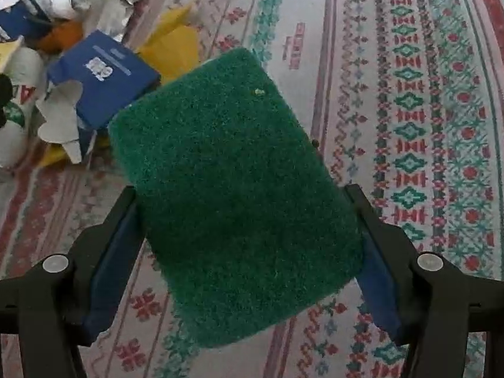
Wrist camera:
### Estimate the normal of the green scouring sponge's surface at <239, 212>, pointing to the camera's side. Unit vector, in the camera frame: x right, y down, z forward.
x=-0.15, y=-0.22, z=-0.96

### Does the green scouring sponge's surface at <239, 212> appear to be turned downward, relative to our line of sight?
No.

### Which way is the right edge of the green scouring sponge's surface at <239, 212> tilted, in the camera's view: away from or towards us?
Towards.

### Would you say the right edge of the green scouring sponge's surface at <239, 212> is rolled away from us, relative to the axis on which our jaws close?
No.

